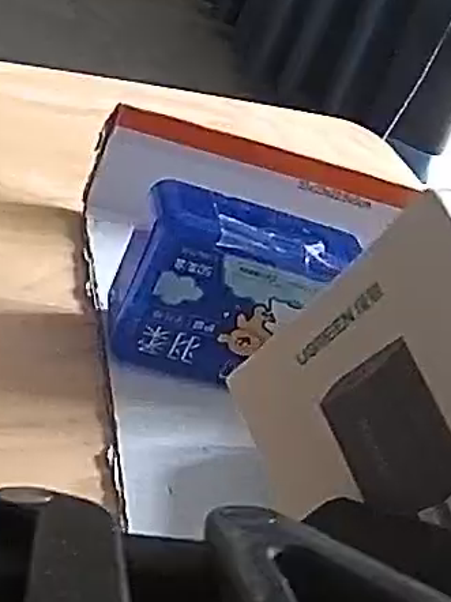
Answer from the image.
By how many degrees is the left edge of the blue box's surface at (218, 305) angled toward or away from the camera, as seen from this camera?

toward by 12°

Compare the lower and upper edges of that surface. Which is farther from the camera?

lower

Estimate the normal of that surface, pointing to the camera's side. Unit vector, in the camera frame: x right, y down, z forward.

x=0.17, y=0.57, z=-0.80

